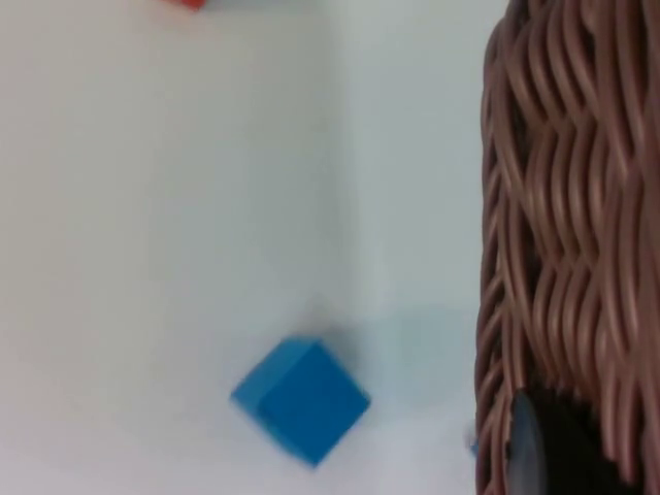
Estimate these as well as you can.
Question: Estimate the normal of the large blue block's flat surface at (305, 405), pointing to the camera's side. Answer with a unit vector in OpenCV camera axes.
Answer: (0.39, -0.10, -0.91)

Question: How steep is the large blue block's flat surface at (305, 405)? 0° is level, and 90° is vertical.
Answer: 3°

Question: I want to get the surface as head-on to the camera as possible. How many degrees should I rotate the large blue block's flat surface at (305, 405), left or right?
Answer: Turn it 21° left

